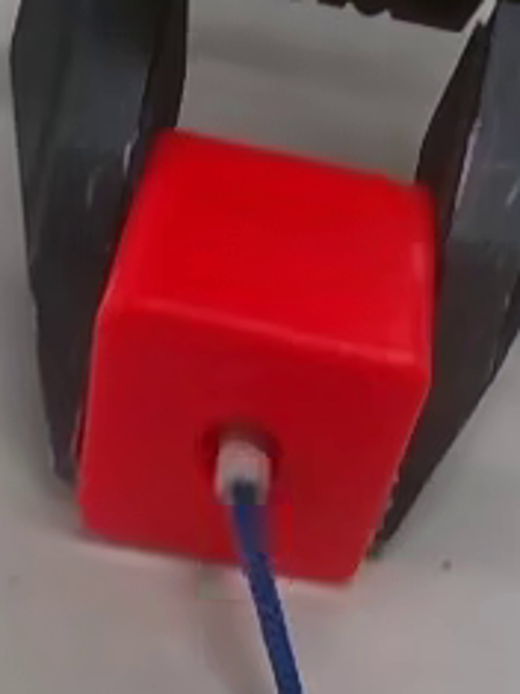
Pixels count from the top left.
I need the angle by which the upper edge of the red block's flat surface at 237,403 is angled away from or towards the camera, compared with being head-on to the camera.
towards the camera by 36°

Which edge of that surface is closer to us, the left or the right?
the right edge

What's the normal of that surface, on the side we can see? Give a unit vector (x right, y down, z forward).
x=-0.11, y=0.54, z=-0.83

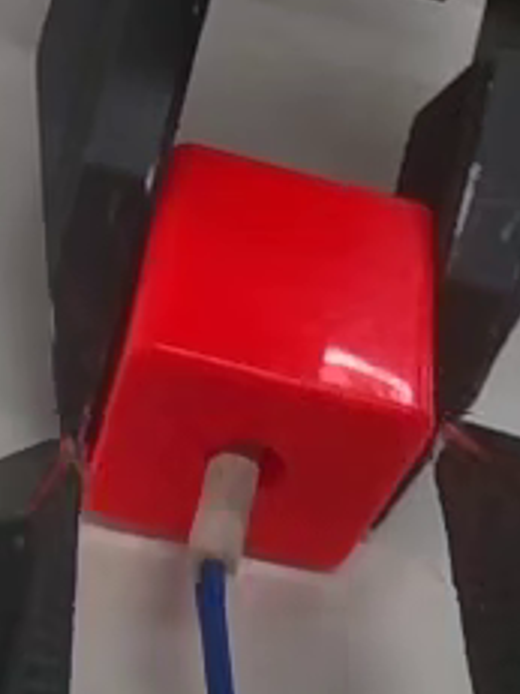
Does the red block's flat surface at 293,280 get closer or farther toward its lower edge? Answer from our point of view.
closer

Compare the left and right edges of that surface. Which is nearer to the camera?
the left edge

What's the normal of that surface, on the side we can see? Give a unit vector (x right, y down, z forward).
x=0.23, y=-0.59, z=-0.77

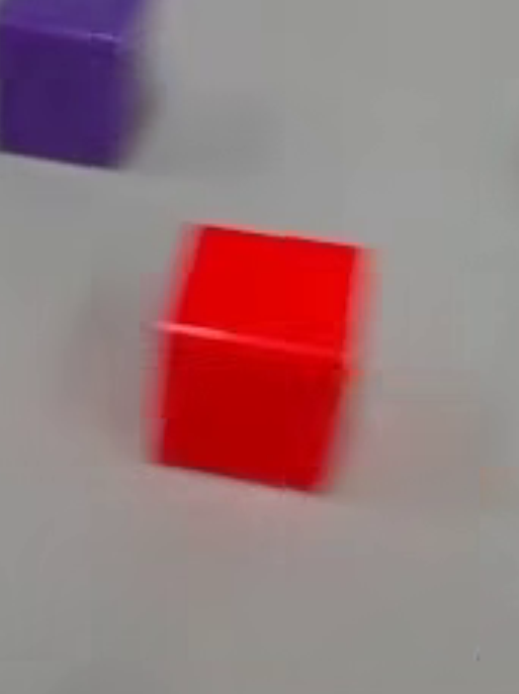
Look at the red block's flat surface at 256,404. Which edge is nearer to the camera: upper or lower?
the upper edge

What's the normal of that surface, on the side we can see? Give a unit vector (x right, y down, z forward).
x=-0.10, y=0.47, z=-0.88

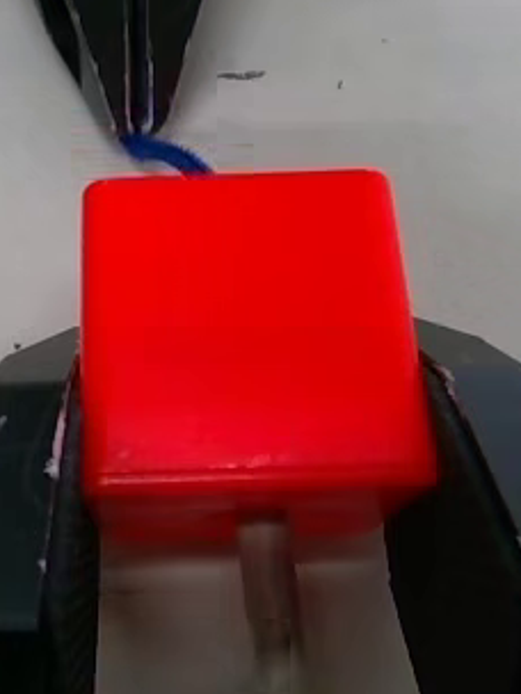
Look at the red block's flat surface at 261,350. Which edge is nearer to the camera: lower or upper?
the lower edge

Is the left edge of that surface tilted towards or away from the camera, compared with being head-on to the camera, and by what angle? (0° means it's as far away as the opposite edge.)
towards the camera by 3°

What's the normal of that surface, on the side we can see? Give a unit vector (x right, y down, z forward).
x=0.04, y=-0.42, z=-0.91

